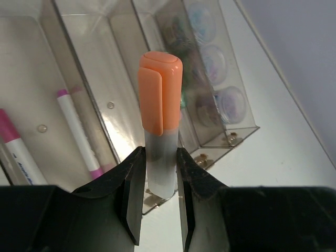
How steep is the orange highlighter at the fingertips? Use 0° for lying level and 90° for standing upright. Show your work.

Ends: upper 158,51; lower 162,198
Axis, lower to upper (right, down, forward): x=0.00, y=-0.78, z=-0.62
Up: x=0.60, y=-0.10, z=-0.80
Result: 35 degrees.

